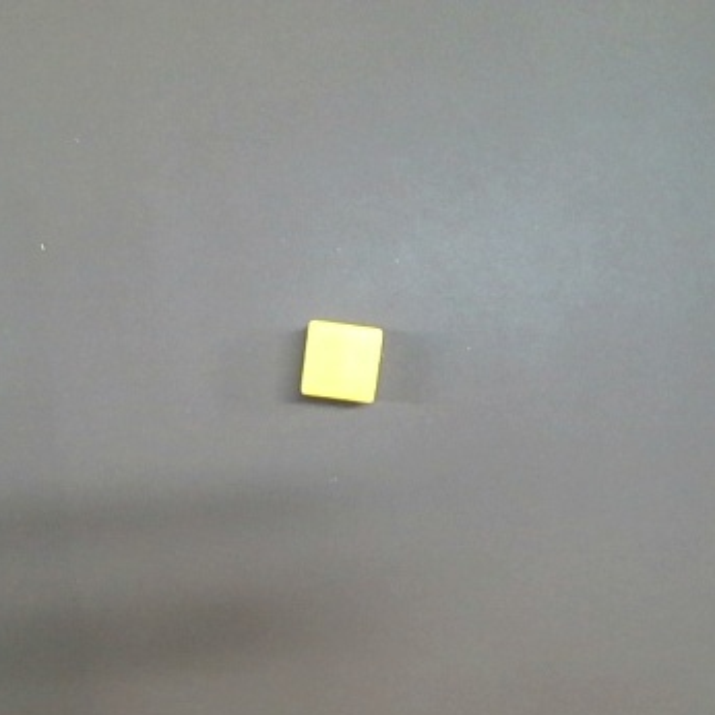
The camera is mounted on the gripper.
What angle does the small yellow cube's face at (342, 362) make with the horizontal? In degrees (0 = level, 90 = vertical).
5 degrees
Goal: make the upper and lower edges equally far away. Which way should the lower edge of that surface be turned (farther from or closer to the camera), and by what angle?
Turn it 2 degrees closer to the camera
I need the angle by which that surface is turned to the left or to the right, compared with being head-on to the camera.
4 degrees to the right
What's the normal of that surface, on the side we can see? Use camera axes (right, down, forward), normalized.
[0.10, 0.03, -0.99]
